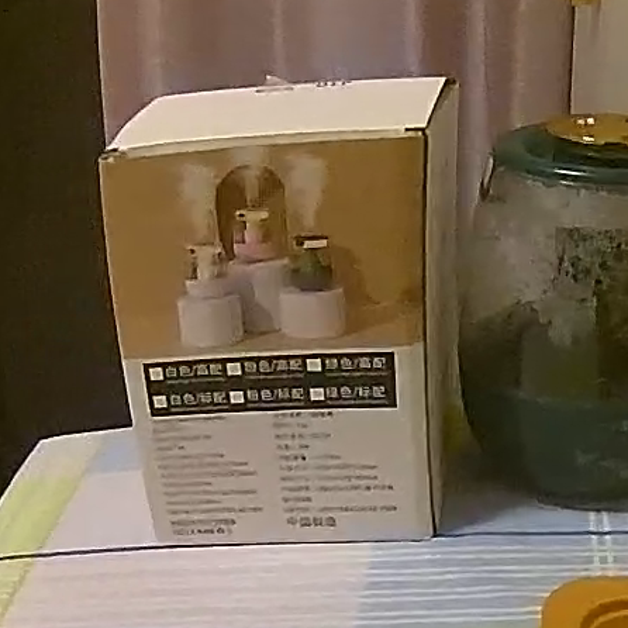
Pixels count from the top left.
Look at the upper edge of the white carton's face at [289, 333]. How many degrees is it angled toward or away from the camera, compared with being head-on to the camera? 22° toward the camera
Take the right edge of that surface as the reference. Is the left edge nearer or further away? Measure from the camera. Further away
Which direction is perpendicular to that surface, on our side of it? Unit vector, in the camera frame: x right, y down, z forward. x=-0.20, y=0.35, z=-0.91
